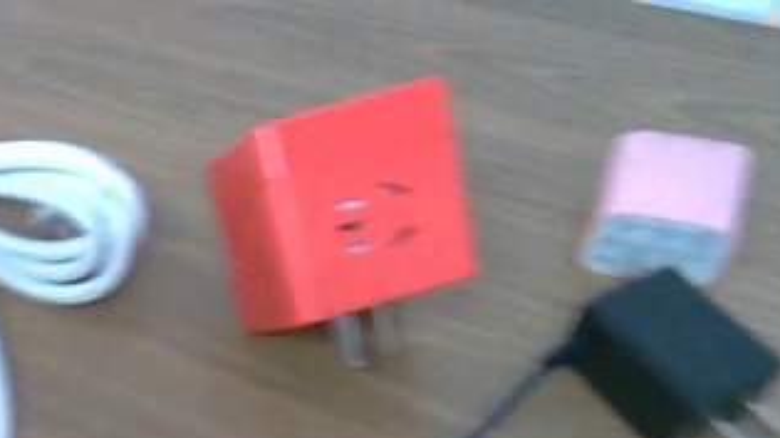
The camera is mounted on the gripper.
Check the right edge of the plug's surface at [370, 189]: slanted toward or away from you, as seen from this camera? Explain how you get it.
Normal (right, down, forward): x=0.40, y=-0.12, z=-0.91
Result: Away from me

